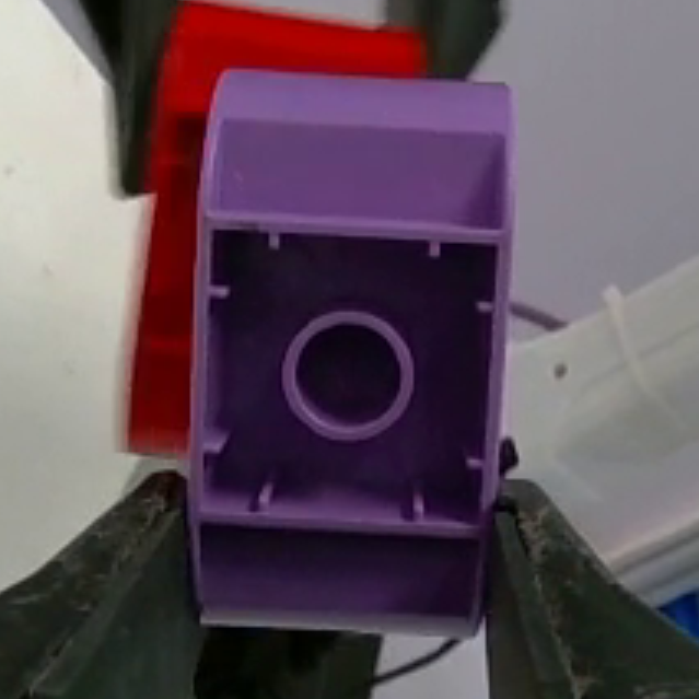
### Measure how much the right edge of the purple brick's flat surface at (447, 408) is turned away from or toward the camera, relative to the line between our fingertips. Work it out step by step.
Normal (right, down, forward): [-0.07, 0.15, -0.99]
Line between the fingertips: [1.00, 0.00, -0.04]
Result: 2° toward the camera

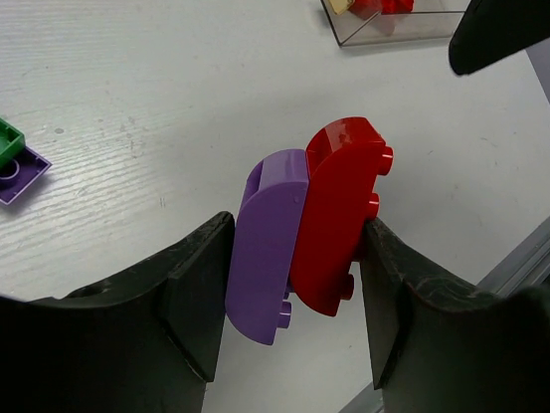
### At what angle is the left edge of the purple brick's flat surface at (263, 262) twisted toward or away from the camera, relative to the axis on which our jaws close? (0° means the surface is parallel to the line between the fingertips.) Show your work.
Normal (right, down, forward): [-0.04, 0.38, -0.92]
Line between the fingertips: [0.99, 0.01, -0.10]
Result: 3° toward the camera

